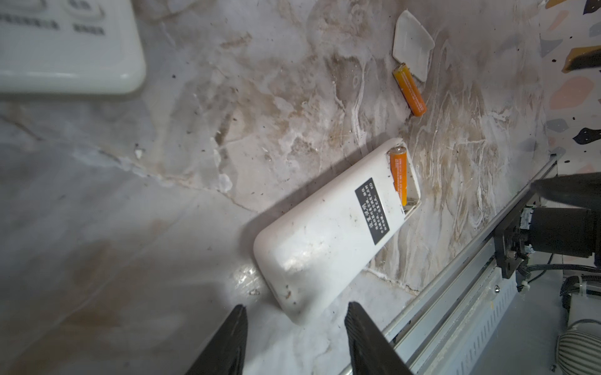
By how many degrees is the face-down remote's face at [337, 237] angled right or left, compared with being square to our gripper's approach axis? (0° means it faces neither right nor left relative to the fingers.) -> 32 degrees right
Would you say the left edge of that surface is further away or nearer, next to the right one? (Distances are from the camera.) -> nearer
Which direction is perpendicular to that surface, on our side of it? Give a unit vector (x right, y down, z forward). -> x=0.52, y=-0.05, z=-0.85
